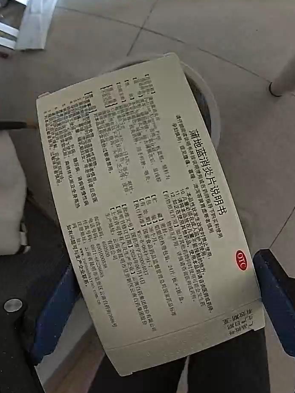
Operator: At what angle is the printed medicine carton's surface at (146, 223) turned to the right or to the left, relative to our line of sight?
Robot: Left by 1°
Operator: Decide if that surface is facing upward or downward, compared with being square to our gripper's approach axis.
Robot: Up
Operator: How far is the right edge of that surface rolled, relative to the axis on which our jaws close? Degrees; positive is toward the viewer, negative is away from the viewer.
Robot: -4
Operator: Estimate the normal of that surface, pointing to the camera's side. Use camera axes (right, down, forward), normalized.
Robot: x=-0.01, y=-0.10, z=-0.99
